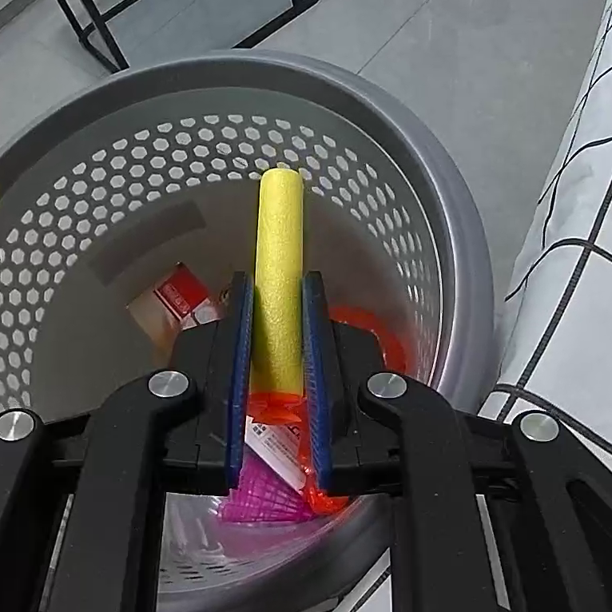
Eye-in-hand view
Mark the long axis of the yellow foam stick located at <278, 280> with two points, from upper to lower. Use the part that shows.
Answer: <280, 167> and <275, 393>
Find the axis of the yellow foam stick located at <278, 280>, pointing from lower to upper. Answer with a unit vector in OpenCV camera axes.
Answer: x=-0.01, y=-0.90, z=0.43
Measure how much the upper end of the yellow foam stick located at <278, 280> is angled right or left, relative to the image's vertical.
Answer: Right by 1°.
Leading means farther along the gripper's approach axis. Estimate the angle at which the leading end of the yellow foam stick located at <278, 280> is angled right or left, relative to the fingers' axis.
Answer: Right by 1°.
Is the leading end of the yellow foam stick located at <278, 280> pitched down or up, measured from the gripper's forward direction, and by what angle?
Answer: Up by 35°.
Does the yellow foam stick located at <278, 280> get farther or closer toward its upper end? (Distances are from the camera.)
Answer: Farther.
